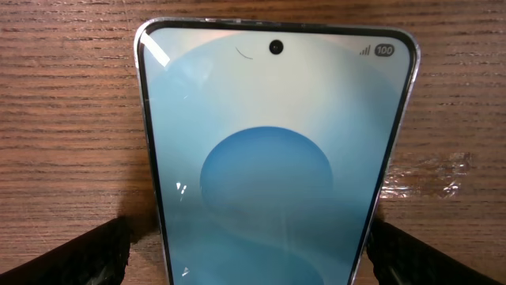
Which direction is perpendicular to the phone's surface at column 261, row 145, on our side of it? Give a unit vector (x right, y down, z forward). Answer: x=0.00, y=0.38, z=-0.92
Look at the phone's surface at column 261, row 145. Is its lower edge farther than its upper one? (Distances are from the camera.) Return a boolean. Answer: true
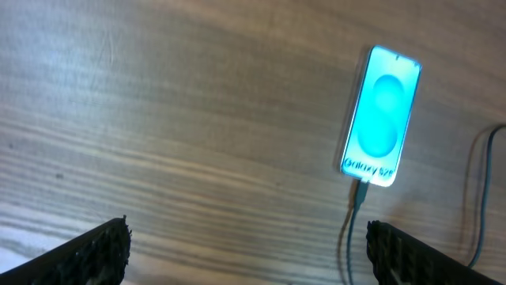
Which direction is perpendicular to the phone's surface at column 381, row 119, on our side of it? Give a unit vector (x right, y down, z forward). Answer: x=0.19, y=0.02, z=-0.98
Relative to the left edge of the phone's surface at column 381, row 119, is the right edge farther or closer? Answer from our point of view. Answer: farther
